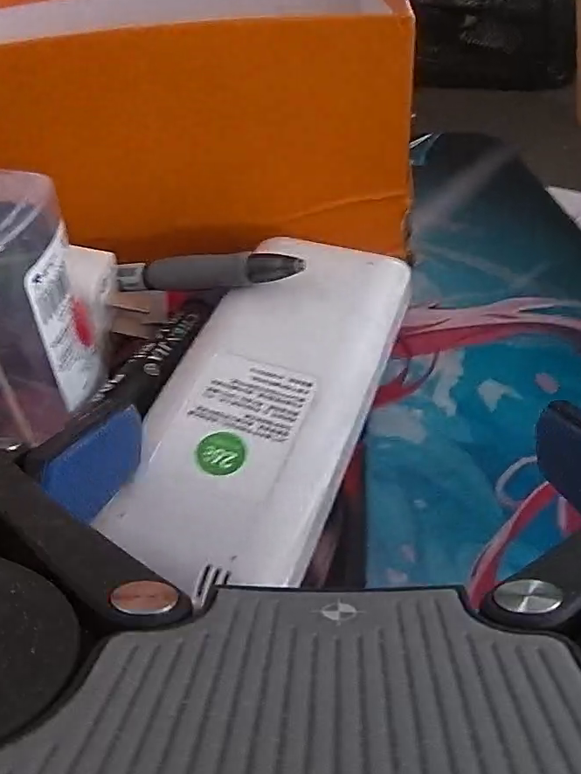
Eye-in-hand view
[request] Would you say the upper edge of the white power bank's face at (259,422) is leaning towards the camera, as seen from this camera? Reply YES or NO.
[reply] NO
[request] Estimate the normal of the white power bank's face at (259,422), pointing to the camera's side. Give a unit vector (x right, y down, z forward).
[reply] [-0.02, -0.62, -0.78]
